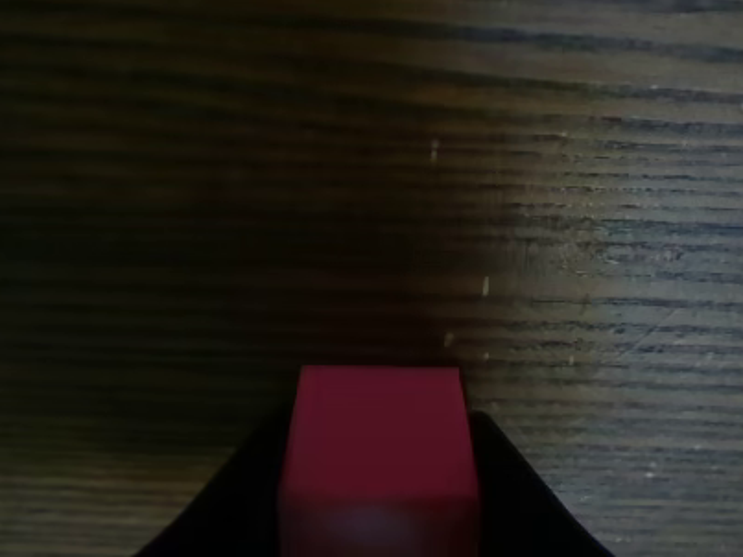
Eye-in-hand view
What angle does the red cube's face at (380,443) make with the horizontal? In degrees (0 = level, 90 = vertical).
88°

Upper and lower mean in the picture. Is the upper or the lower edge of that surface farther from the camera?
The upper edge

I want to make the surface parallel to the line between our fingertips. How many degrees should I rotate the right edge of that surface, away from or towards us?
Turn it 2° towards us

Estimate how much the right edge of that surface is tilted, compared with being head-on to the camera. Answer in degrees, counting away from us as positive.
2

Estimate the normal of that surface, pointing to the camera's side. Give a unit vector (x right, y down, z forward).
[0.02, -0.88, -0.47]

